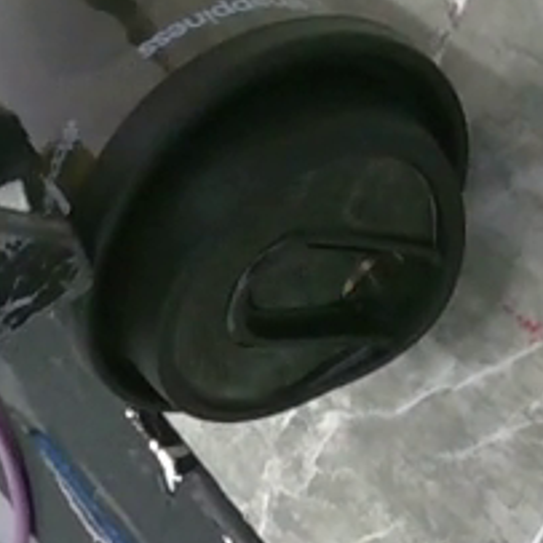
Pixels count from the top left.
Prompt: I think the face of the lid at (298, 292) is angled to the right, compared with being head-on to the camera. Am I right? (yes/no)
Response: Yes

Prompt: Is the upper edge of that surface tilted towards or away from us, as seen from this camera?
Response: Towards

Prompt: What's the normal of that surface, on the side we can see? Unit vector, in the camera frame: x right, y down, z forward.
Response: x=0.42, y=0.55, z=-0.72

